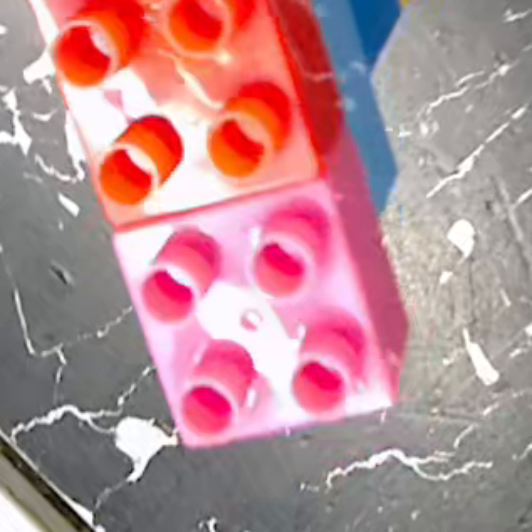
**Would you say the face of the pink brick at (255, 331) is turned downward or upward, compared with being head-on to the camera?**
Downward.

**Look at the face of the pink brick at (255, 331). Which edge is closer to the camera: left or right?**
The right edge.

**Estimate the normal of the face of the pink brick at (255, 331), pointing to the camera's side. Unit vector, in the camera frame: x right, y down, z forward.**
(-0.18, 0.44, -0.88)

